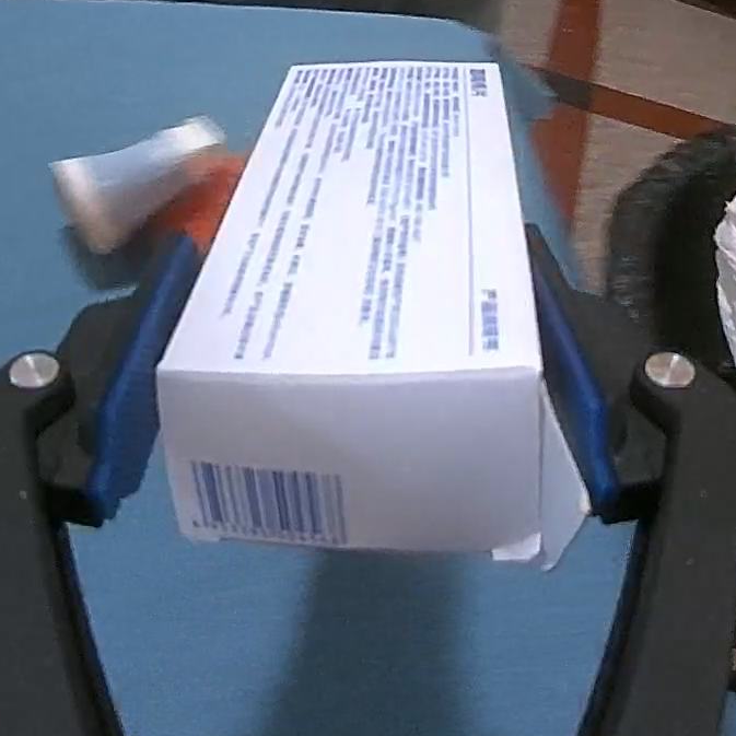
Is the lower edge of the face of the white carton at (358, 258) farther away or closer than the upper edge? Closer
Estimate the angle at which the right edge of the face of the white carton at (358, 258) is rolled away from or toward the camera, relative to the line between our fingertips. Toward by 7°
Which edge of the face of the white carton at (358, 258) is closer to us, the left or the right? Right
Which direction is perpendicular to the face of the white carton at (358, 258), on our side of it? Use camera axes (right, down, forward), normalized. x=-0.09, y=-0.62, z=-0.78
